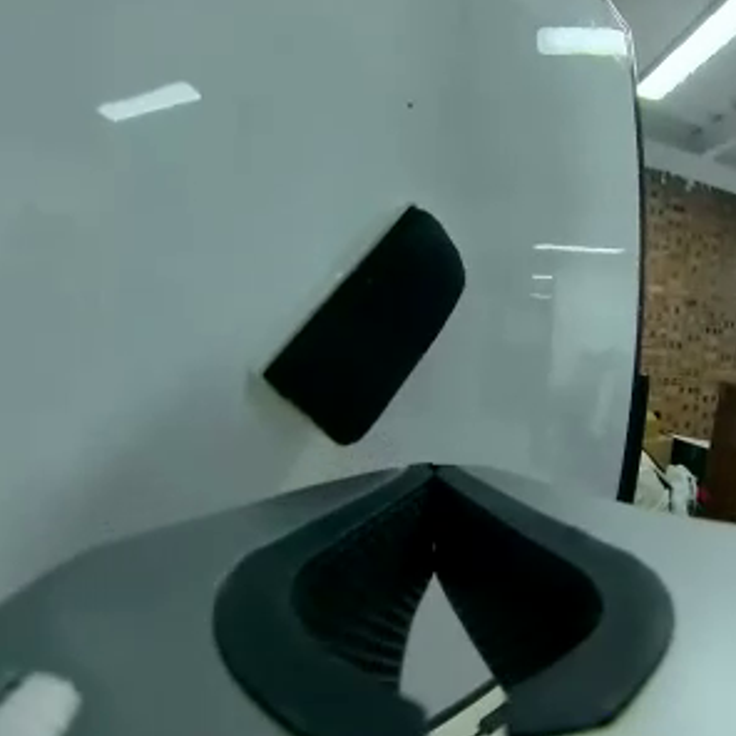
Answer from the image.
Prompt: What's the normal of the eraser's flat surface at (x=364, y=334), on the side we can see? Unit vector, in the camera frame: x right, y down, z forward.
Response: [0.51, 0.14, -0.85]

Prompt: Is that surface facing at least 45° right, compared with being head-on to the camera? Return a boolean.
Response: false

